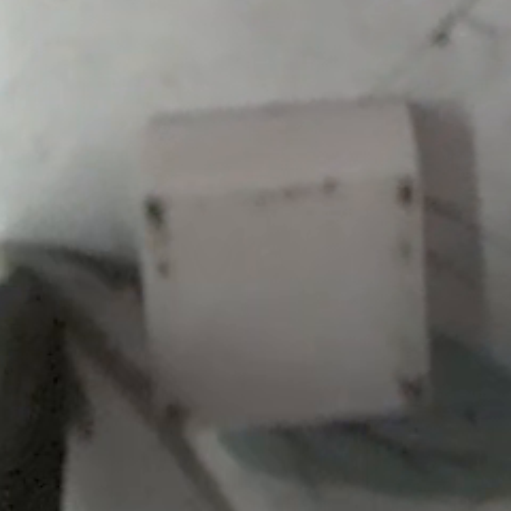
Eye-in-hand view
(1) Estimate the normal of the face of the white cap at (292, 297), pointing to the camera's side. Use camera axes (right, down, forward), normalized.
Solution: x=0.02, y=0.54, z=-0.84
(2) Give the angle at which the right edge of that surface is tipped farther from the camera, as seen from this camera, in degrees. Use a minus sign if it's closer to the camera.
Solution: 3
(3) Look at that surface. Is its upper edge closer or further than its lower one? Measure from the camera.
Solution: Closer.
